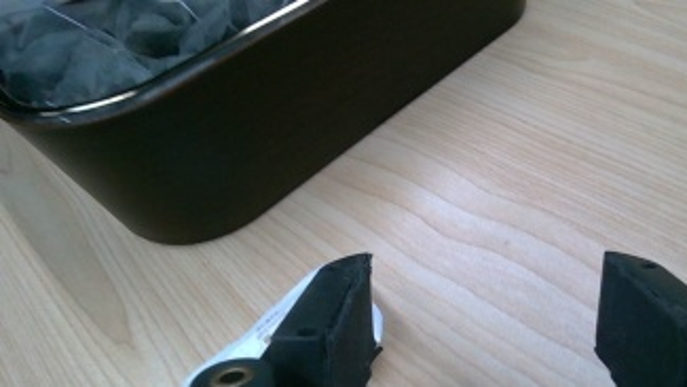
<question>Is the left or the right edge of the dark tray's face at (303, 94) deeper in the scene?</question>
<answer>the right edge</answer>
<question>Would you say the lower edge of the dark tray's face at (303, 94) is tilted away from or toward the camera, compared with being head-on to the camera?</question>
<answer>away from the camera</answer>
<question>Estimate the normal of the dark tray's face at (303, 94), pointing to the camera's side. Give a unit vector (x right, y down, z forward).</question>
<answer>x=0.61, y=0.46, z=-0.65</answer>
